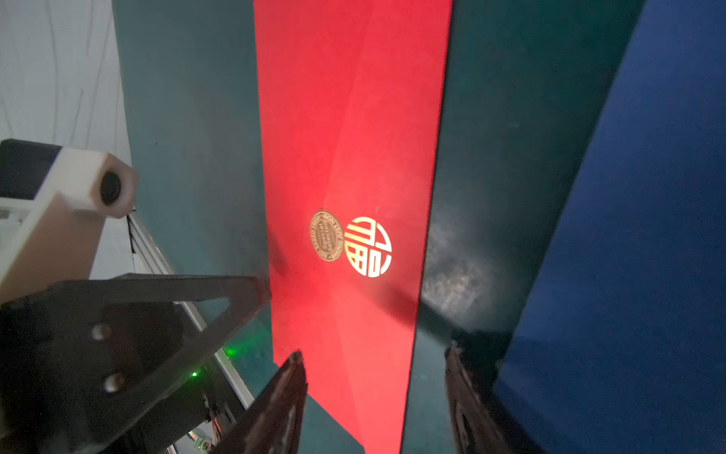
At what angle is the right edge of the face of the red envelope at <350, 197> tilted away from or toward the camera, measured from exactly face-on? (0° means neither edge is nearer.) 41 deg toward the camera
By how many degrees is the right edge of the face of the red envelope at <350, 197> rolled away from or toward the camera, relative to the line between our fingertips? 36 deg toward the camera
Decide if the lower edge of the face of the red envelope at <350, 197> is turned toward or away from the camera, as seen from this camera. away from the camera
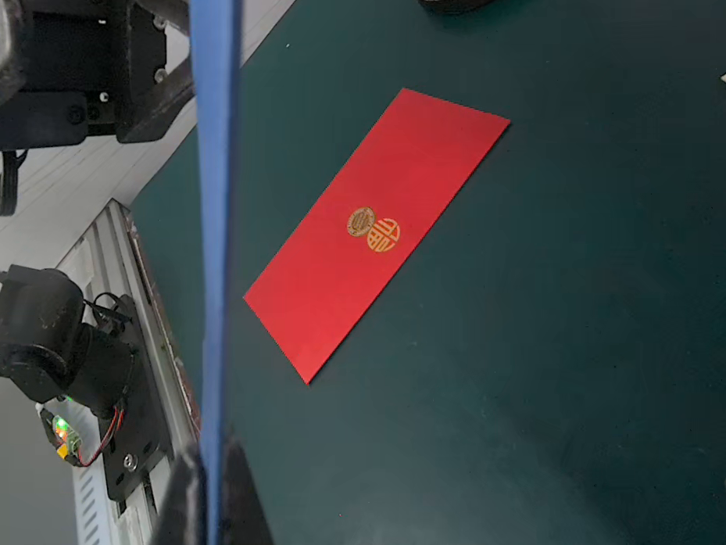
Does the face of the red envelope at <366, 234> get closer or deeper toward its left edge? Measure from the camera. deeper
